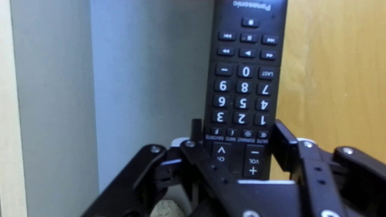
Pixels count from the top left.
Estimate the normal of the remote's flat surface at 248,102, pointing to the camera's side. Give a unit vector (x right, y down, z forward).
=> x=0.02, y=0.02, z=-1.00
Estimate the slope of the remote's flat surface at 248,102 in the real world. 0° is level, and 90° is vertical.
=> 6 degrees
